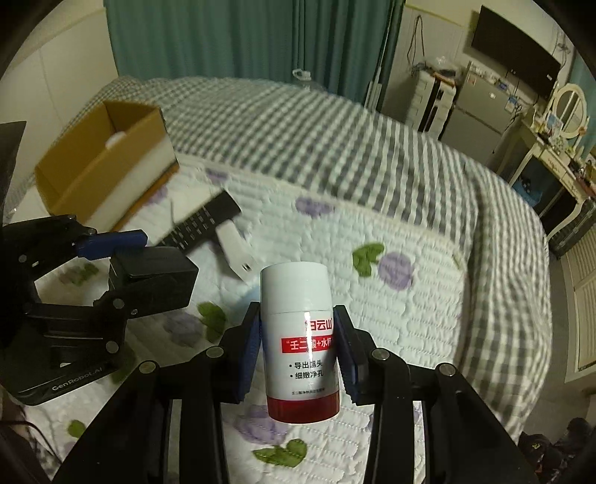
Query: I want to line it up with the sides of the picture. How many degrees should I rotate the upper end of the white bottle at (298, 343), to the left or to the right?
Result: Turn it right by 4°
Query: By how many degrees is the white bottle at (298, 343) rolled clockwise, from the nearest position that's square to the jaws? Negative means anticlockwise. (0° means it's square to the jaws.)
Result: -5
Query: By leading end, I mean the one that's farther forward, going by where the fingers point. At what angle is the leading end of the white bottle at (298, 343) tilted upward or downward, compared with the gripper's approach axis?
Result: Up by 51°
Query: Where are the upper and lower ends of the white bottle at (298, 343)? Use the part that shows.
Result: (292, 261) and (304, 423)
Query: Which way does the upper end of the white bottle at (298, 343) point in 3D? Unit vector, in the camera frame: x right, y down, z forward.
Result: x=-0.07, y=-0.90, z=0.44
